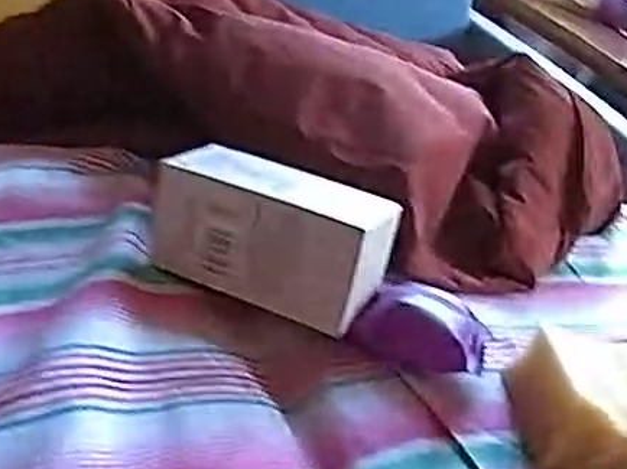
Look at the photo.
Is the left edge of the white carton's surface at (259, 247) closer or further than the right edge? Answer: Further
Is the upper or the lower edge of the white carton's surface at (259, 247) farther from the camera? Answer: The lower edge
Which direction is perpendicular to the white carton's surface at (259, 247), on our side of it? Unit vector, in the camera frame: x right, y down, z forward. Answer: x=-0.36, y=0.21, z=-0.91
